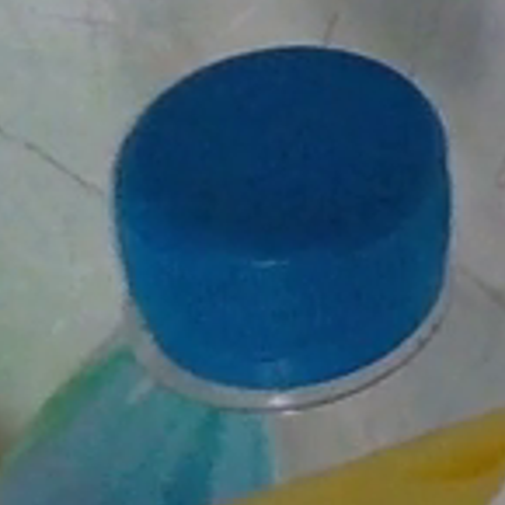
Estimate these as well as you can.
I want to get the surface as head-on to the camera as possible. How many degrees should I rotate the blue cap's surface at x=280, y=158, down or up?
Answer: Turn it down by 29 degrees.
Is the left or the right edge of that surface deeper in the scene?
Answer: The left edge.
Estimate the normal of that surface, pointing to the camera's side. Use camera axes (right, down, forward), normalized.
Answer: x=-0.17, y=-0.42, z=-0.89
